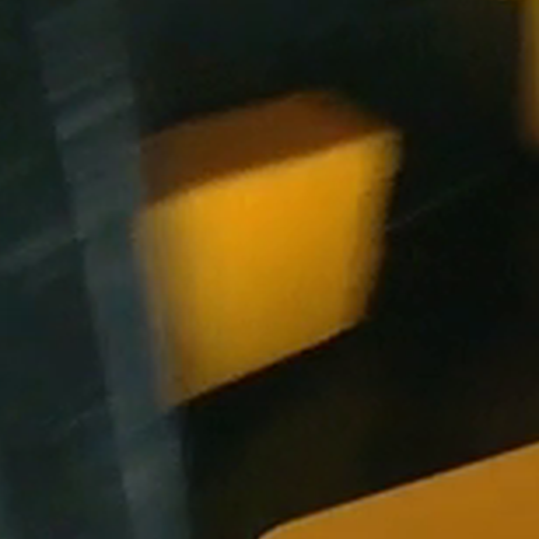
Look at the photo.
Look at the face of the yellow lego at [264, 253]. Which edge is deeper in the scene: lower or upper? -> the lower edge
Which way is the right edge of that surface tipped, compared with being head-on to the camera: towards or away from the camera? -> away from the camera
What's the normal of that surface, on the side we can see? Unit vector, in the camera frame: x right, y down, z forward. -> [0.64, 0.44, -0.63]
